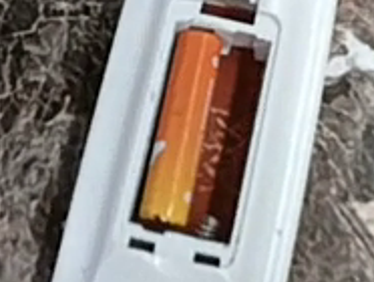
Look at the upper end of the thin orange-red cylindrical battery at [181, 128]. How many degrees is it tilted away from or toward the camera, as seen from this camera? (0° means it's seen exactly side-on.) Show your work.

Ends: upper [201, 30]; lower [161, 226]
Axis, lower to upper (right, down, forward): [0.19, -0.95, 0.24]
Result: Away by 15 degrees.

